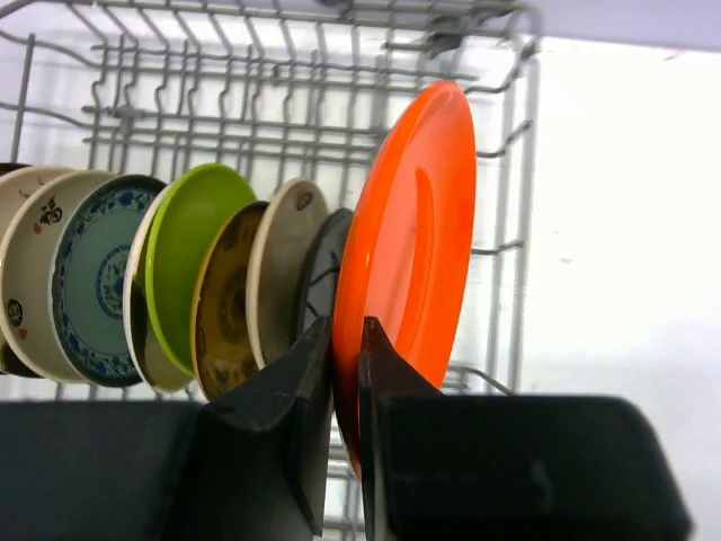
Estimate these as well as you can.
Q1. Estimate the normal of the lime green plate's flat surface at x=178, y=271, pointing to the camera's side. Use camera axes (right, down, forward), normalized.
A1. [0.97, -0.01, -0.25]

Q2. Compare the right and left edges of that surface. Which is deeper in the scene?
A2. The right edge.

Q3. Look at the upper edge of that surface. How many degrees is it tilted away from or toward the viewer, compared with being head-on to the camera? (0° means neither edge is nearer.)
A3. Away from the viewer by 1°.

